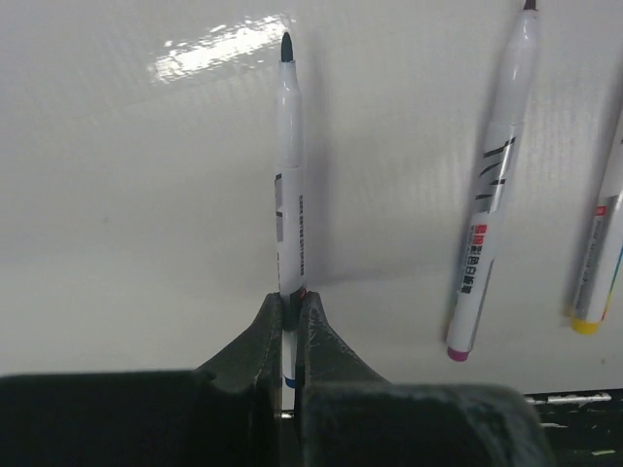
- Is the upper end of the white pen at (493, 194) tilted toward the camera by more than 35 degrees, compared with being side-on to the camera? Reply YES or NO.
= NO
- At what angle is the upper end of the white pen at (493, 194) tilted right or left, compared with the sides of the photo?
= Right by 12 degrees
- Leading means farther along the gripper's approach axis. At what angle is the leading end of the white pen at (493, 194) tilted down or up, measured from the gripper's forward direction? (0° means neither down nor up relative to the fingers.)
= Up by 69 degrees
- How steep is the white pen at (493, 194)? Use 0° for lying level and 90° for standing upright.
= 3 degrees
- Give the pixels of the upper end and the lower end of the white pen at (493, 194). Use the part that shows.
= (532, 0) and (458, 361)
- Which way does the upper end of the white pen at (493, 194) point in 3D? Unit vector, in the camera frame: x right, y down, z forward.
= x=-0.02, y=-0.90, z=-0.44
